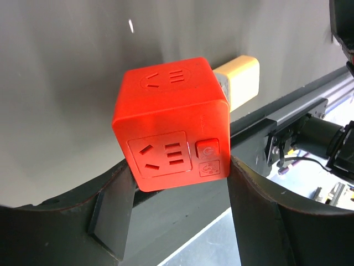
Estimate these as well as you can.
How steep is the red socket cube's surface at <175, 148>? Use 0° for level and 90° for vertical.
33 deg.
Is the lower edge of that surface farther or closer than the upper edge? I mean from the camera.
Farther.
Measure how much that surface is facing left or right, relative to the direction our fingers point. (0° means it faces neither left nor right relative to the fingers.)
7 deg right.
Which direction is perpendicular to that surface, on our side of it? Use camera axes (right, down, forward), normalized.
(0.09, 0.57, -0.81)
